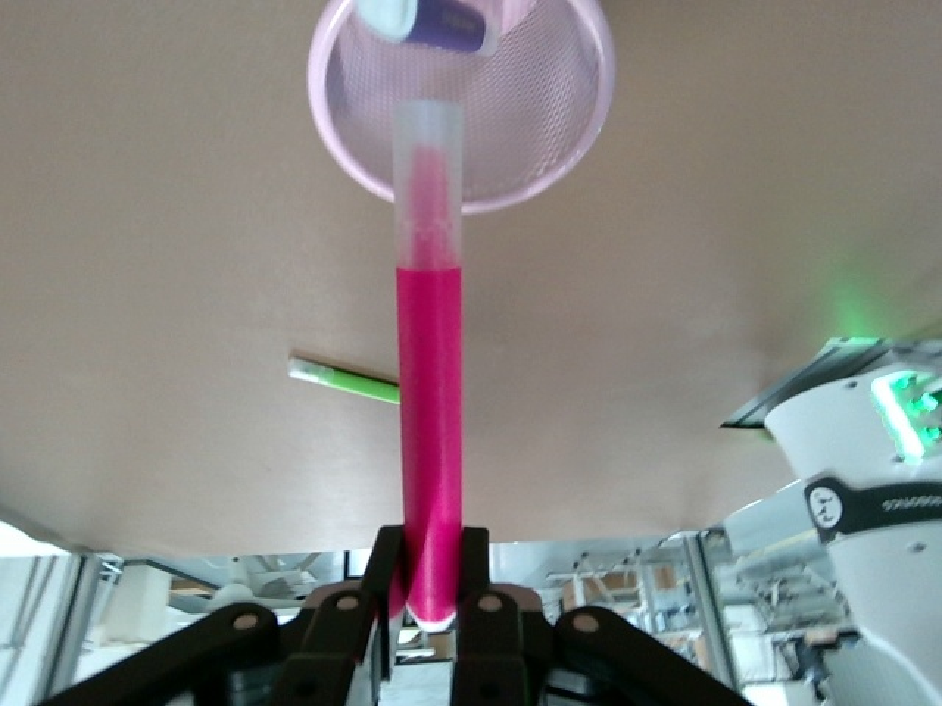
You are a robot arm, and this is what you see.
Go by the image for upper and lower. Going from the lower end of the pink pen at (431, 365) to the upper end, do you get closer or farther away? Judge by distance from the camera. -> closer
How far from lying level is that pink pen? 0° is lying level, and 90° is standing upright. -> 43°
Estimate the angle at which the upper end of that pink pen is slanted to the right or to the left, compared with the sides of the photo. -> to the left by 1°
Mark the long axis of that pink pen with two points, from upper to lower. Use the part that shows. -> (428, 102) and (434, 631)
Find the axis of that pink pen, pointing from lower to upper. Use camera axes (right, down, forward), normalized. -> (0.01, -0.96, -0.28)
